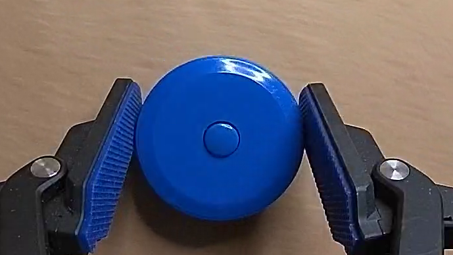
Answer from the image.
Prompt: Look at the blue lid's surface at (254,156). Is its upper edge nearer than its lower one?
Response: Yes

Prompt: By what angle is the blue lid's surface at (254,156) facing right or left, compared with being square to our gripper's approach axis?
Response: Right by 1°

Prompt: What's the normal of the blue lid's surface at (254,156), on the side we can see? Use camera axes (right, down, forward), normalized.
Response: [0.04, 0.09, -0.99]

